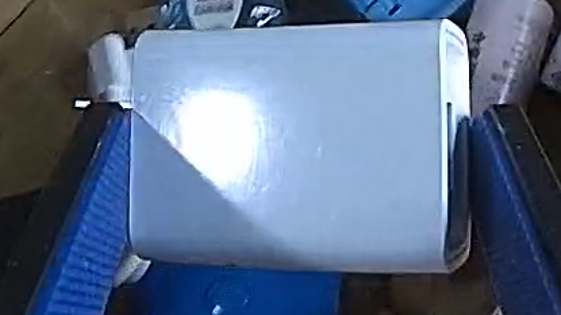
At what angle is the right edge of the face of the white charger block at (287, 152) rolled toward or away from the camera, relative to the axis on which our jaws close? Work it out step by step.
Normal (right, down, forward): x=-0.22, y=-0.02, z=-0.98
Line between the fingertips: x=1.00, y=0.01, z=-0.02
Result: toward by 11 deg
